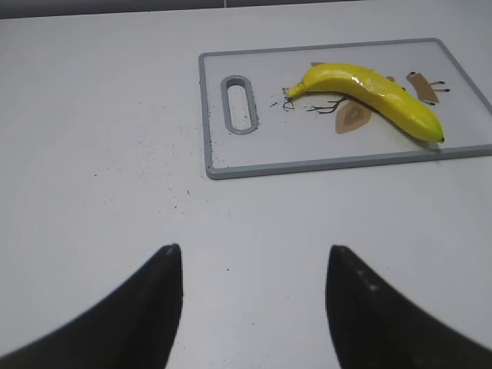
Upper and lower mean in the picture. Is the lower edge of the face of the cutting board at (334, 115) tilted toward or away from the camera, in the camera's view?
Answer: Toward.
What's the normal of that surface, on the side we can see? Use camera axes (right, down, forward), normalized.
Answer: x=-0.03, y=-0.60, z=-0.80
